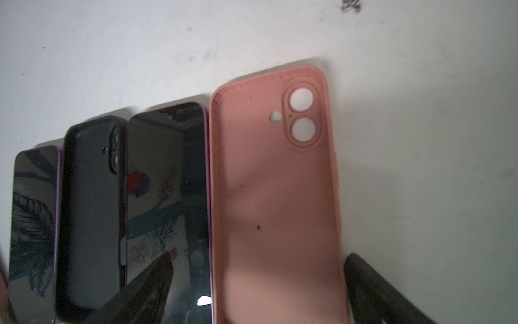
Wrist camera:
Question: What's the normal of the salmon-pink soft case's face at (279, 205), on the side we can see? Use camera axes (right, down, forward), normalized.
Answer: (-0.27, -0.08, -0.96)

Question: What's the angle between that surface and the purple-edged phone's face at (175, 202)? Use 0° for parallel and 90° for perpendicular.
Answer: 1°

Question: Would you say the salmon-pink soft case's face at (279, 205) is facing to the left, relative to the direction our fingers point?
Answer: Yes

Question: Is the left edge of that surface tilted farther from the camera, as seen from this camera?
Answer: Yes

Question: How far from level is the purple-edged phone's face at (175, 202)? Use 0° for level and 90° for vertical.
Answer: 1°

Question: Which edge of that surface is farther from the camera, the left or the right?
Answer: Left

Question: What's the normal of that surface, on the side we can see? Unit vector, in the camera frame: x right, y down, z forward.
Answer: (-0.26, -0.08, -0.96)

